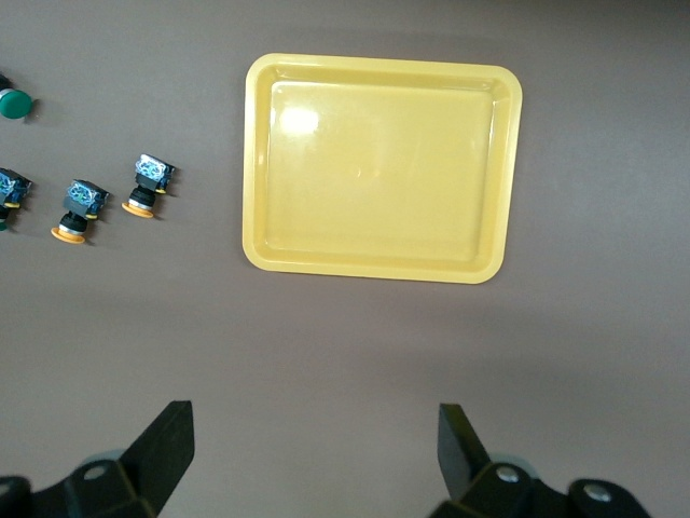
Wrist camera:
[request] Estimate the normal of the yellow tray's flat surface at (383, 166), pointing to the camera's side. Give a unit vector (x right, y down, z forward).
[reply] [-0.03, 0.16, -0.99]
